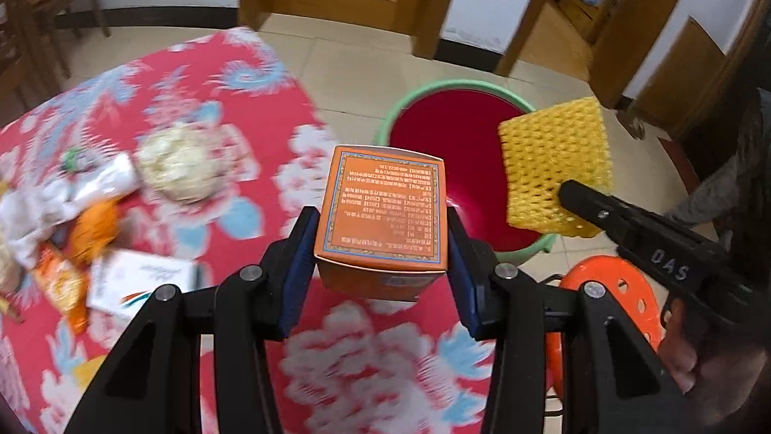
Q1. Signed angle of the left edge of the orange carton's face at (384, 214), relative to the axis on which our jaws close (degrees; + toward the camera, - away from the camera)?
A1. 8

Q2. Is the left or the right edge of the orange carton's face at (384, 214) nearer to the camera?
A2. left

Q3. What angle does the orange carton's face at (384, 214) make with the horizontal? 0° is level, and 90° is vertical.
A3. 5 degrees

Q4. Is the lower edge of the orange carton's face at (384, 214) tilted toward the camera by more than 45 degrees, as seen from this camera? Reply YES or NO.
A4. NO

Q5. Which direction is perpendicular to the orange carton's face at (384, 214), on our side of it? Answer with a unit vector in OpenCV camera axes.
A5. (0.16, -0.40, -0.90)

